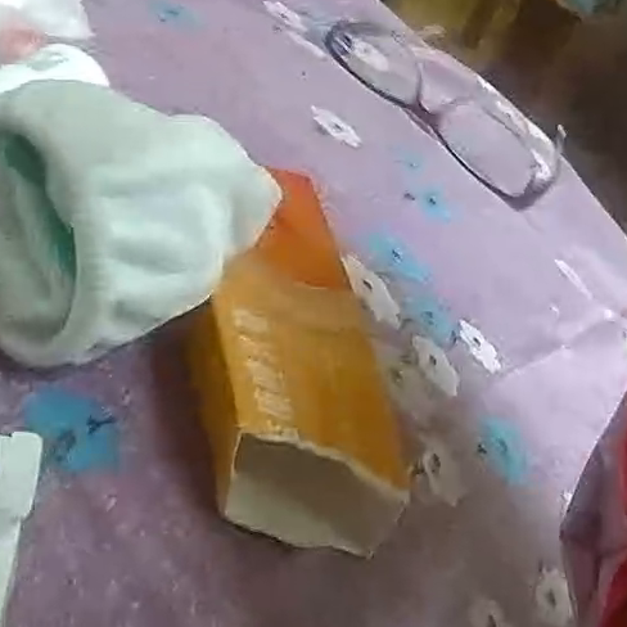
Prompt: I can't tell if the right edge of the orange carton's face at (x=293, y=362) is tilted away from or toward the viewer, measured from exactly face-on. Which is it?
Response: Away

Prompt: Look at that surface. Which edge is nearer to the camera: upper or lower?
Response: Lower

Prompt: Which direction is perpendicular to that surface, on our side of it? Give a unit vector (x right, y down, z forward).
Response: x=0.55, y=-0.64, z=-0.53

